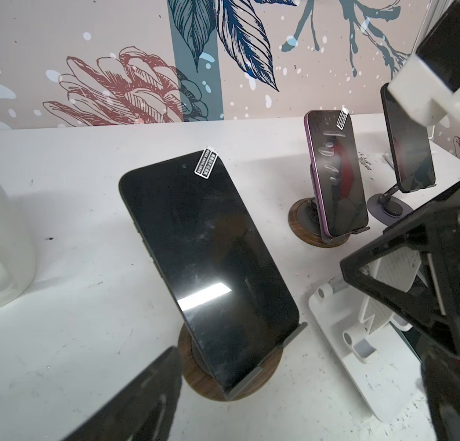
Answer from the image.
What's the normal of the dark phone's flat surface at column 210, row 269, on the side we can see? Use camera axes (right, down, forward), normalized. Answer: (0.26, -0.28, -0.92)
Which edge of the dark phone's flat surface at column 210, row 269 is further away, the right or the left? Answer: The right edge
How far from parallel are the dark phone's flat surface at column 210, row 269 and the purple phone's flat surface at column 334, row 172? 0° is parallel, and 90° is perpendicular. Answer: 14 degrees
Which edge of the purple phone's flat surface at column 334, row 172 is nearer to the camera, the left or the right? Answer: The left edge
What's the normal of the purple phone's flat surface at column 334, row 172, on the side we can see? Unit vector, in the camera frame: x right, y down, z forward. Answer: (0.23, -0.04, -0.97)
